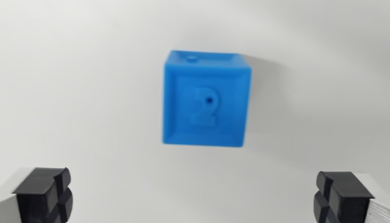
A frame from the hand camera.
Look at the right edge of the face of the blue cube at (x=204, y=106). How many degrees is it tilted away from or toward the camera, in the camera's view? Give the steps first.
Normal (right, down, forward): x=0.01, y=0.29, z=-0.96
Result: 2° away from the camera
